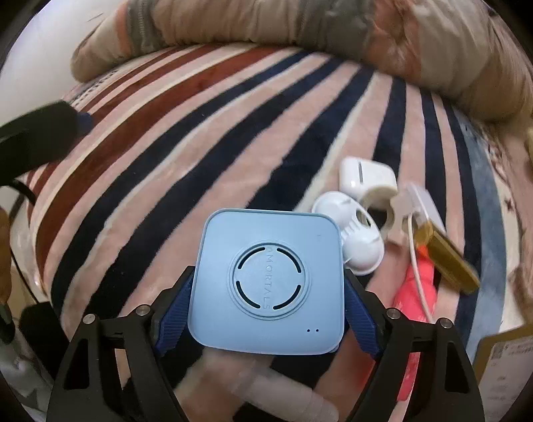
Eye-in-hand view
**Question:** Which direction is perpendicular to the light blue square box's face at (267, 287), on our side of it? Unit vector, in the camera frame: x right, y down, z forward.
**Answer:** [-0.03, -0.50, -0.86]

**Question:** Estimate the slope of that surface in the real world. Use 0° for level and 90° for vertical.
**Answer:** 2°

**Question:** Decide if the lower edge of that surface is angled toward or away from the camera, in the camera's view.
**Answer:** toward

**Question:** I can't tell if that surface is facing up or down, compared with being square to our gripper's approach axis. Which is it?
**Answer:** up

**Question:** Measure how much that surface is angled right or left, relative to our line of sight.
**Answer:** 1° left

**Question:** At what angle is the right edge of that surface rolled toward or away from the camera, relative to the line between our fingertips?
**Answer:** 2° toward

